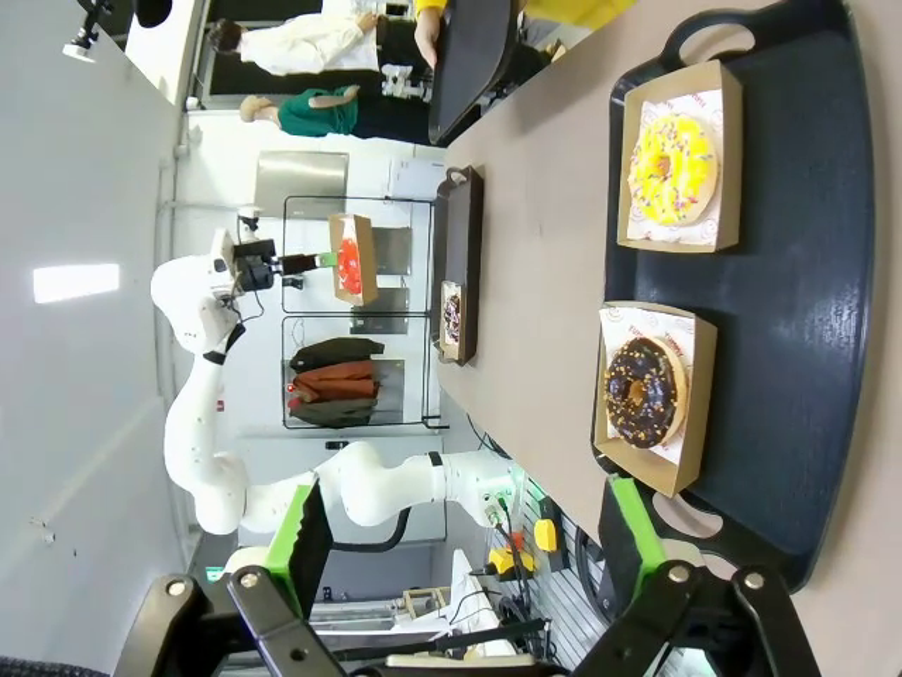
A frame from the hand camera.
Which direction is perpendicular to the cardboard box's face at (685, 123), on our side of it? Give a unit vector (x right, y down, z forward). (-0.94, 0.01, -0.34)
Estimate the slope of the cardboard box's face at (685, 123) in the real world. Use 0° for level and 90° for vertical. 5°
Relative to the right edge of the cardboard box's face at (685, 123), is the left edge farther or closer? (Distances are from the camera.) Farther
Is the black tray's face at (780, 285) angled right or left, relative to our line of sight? Left
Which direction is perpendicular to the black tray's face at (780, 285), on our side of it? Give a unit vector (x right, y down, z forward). (-0.96, 0.00, -0.27)
